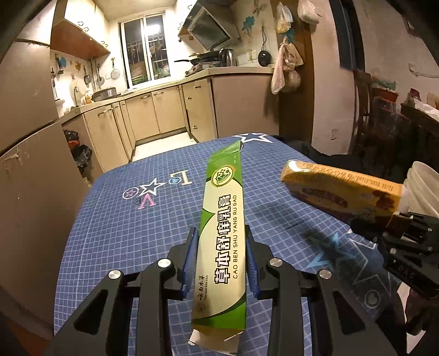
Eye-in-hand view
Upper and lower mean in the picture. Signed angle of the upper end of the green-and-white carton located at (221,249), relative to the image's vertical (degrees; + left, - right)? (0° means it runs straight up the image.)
-2

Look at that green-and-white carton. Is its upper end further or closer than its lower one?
further

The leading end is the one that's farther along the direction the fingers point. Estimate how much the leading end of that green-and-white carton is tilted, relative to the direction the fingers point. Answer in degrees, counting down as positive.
-34

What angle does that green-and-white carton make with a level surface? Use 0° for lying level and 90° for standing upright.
13°

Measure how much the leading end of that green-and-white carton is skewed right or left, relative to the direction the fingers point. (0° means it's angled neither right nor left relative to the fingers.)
3° right

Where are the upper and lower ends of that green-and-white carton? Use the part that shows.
(225,140) and (216,354)

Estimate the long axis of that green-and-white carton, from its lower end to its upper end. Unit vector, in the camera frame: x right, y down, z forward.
[0.04, -0.73, 0.69]

